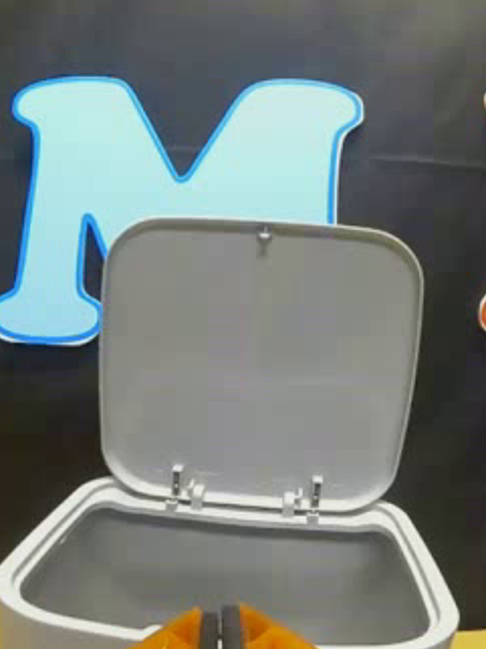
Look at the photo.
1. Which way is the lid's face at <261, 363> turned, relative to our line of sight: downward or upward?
Down
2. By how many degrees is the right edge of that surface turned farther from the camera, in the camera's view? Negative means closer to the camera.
-2
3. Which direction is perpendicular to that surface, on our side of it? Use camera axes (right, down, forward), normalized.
[-0.06, 0.18, -0.98]
